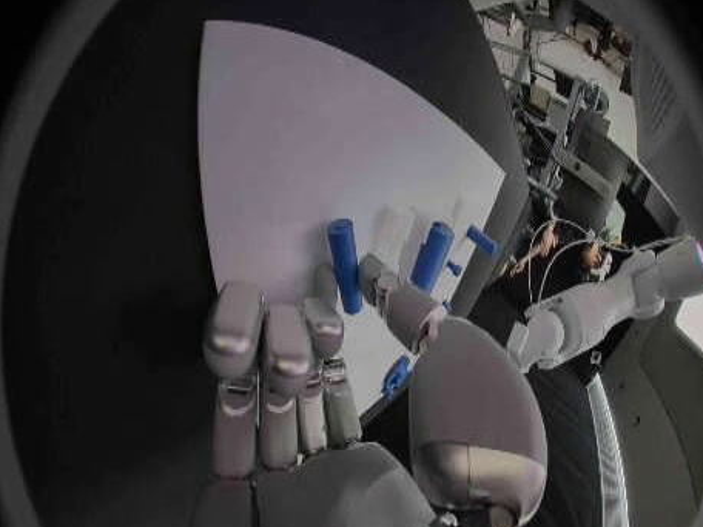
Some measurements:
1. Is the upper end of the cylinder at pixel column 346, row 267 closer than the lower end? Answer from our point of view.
Yes
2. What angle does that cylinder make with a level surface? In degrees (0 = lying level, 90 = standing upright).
4°
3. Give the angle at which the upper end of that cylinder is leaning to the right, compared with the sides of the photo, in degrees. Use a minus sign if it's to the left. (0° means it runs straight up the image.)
-9
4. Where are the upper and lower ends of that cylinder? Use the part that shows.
column 338, row 219 and column 353, row 313
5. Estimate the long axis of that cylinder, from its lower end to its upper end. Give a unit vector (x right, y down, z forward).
(-0.14, -0.78, -0.61)
